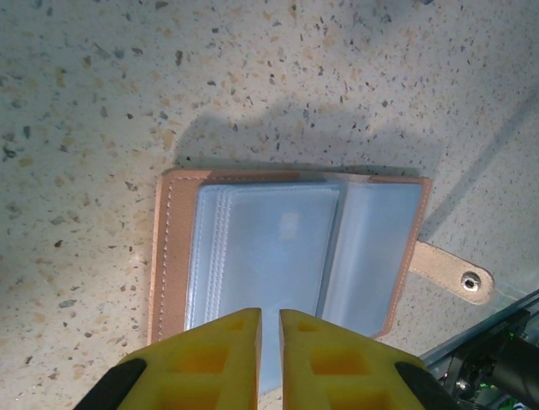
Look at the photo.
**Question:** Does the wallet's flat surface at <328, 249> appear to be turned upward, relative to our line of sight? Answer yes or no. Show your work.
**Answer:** Normal (right, down, forward): [0.59, 0.30, -0.75]
Result: No.

